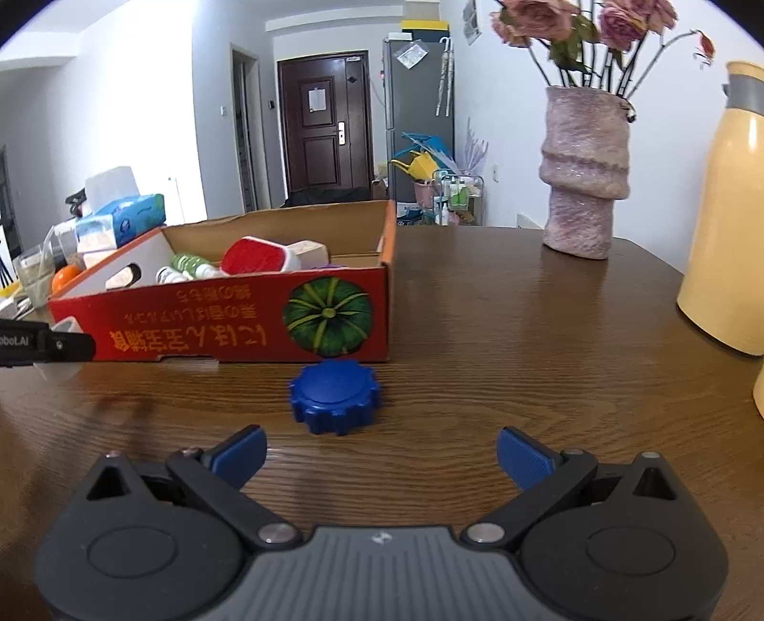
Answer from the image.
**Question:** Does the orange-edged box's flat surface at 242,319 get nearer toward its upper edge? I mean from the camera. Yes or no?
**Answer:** yes

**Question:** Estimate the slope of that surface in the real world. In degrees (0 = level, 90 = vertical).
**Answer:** 87 degrees

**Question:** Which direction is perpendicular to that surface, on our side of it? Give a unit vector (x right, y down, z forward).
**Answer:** x=-0.03, y=0.51, z=-0.86

